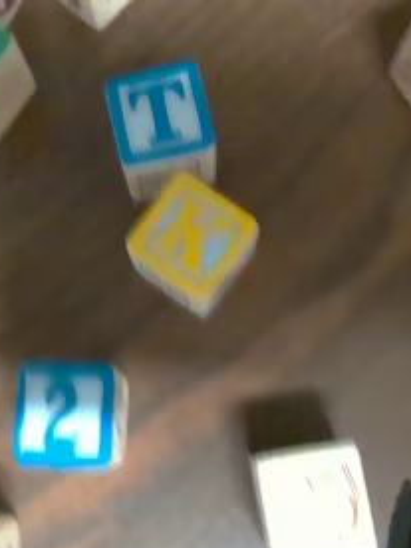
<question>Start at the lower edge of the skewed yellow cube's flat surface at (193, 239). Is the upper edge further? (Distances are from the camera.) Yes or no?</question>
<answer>yes</answer>
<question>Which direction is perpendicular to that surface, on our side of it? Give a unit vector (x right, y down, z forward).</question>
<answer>[0.01, -0.23, -0.97]</answer>
